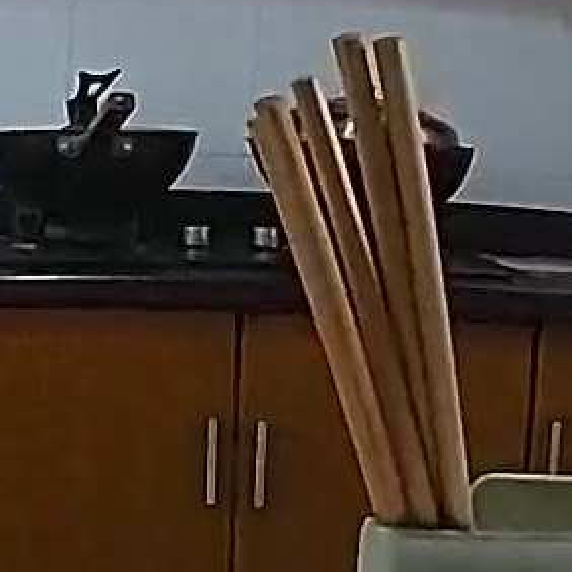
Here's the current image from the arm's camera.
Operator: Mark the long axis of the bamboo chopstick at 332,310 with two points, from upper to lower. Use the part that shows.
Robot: 263,98 and 394,525
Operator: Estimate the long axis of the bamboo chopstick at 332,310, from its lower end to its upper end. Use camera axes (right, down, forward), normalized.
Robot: x=-0.27, y=-0.87, z=-0.42
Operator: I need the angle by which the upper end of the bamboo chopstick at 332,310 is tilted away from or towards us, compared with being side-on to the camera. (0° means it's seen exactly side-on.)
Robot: 27° towards
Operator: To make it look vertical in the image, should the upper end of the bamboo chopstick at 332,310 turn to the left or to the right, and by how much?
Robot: turn it 17° right
